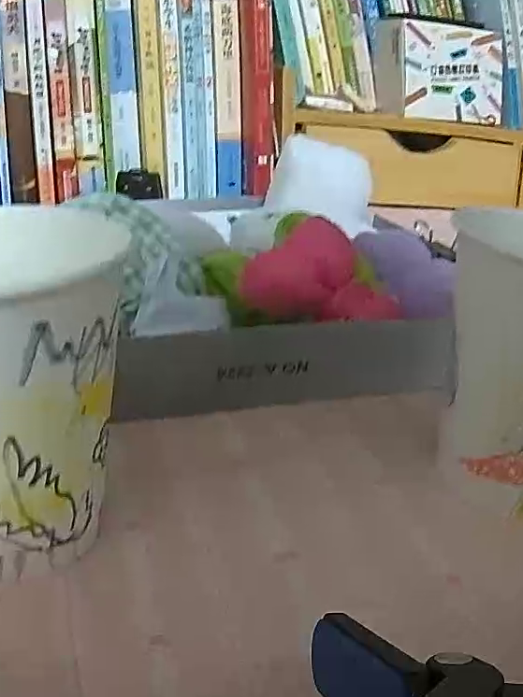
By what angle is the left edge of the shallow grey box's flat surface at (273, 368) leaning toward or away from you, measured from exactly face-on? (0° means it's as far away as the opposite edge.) toward by 22°
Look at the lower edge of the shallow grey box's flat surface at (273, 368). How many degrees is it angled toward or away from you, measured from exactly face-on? away by 30°
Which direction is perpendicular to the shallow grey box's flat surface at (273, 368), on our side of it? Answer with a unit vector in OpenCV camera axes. [0.32, 0.45, -0.83]
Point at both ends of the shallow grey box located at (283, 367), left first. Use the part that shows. (110, 383) and (455, 354)
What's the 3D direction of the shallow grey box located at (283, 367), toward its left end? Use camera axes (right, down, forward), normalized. [-0.94, 0.08, -0.32]
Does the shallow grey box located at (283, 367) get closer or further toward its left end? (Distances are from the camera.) closer
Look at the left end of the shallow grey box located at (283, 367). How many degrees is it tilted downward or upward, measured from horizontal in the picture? down by 5°
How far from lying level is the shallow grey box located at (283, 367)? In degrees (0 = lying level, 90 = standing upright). 0°
